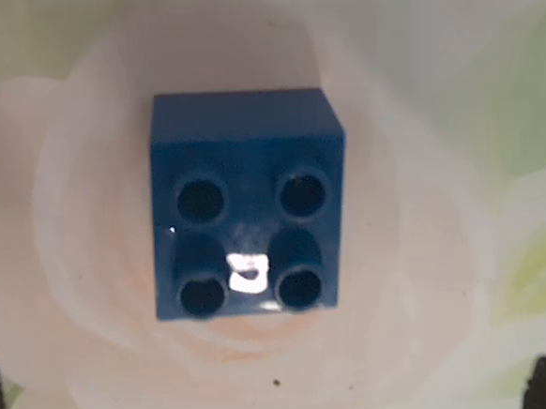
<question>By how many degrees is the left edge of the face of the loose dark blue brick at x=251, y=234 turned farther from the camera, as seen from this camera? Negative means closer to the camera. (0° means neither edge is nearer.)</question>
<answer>-5</answer>
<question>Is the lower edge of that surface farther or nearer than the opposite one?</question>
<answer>farther</answer>
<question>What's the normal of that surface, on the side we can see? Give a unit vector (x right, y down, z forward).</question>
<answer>(0.11, 0.45, -0.89)</answer>
